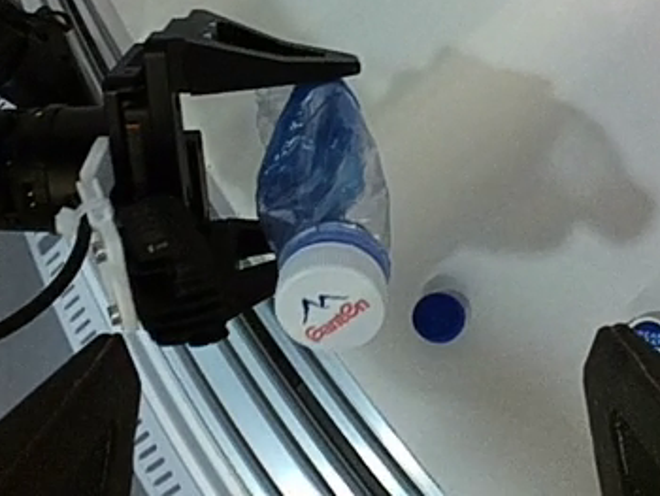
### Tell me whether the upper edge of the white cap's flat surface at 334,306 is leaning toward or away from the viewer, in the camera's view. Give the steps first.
Normal (right, down, forward): x=-0.02, y=0.52, z=-0.85
Result: Toward

